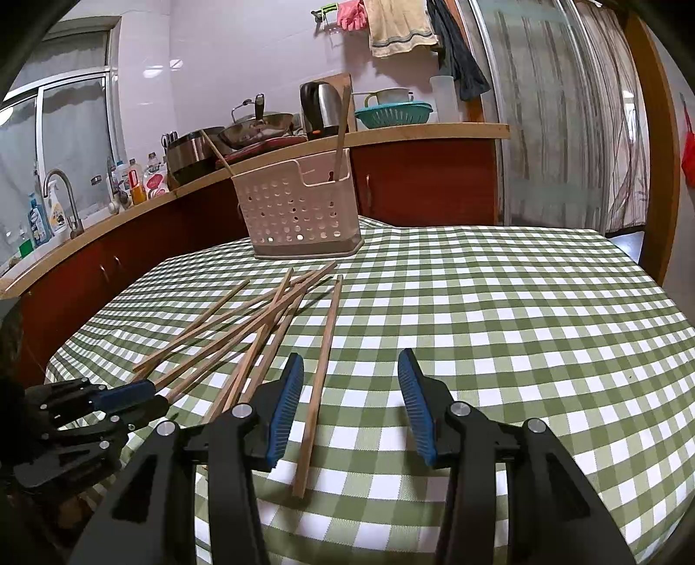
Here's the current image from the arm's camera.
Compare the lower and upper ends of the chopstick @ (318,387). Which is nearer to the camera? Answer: lower
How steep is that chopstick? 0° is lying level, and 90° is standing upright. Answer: 0 degrees
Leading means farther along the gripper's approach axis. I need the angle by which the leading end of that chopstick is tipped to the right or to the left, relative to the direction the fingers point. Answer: 4 degrees right
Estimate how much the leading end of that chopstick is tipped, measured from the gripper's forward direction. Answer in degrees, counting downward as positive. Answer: -16
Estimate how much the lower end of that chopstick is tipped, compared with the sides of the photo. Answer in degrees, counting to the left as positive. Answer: 11
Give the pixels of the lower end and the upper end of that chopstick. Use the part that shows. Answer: (297,497) and (340,275)
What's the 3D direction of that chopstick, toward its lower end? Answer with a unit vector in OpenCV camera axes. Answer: [-0.07, 0.48, -0.87]
